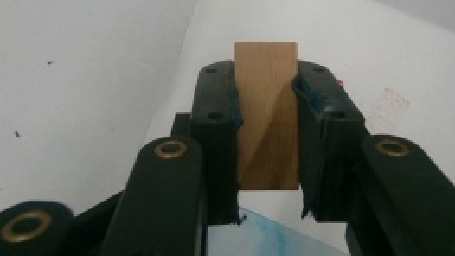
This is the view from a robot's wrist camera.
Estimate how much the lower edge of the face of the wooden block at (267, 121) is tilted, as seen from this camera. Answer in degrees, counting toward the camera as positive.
-4

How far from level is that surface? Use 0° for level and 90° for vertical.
16 degrees

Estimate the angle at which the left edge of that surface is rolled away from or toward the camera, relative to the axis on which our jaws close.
1 degree toward

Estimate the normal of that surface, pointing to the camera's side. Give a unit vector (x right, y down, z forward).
x=-0.01, y=0.09, z=-1.00

